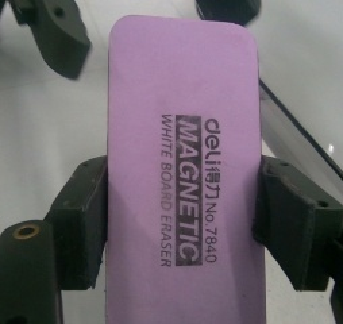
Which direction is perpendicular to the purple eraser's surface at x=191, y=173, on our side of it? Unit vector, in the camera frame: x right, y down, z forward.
[0.20, -0.04, -0.98]
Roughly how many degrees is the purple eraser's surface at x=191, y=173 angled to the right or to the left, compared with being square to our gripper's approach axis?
right by 8 degrees
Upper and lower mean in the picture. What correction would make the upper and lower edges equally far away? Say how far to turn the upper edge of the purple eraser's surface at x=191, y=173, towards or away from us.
0 degrees
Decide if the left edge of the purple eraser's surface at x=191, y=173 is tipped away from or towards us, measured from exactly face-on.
towards
